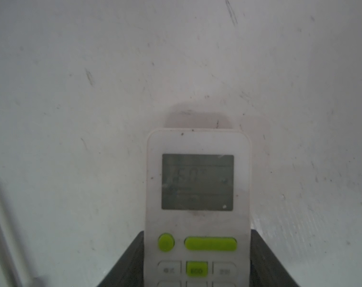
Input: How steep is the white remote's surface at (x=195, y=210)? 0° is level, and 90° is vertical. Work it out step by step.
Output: Normal (right, down, forward): [-0.08, -0.11, -0.99]
Up: [-0.08, -0.05, -1.00]
Result: 4 degrees.
